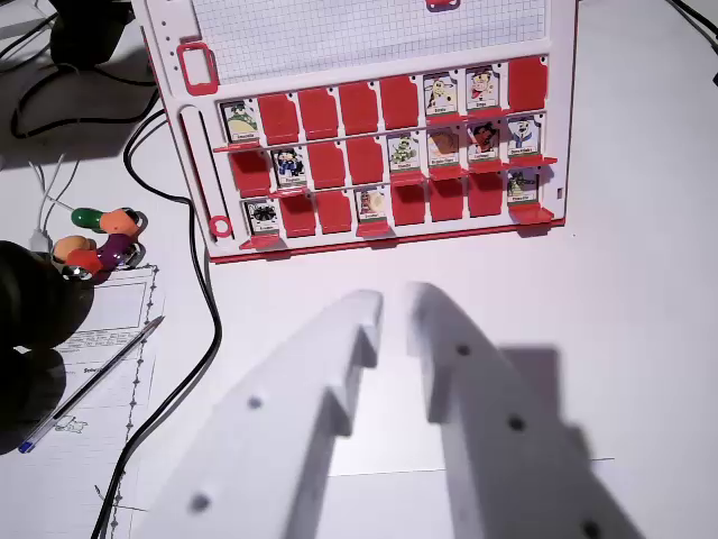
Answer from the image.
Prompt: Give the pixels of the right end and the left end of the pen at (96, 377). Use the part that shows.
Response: (163, 316) and (20, 451)

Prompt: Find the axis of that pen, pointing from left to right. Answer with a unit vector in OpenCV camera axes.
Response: (0.68, -0.71, 0.20)

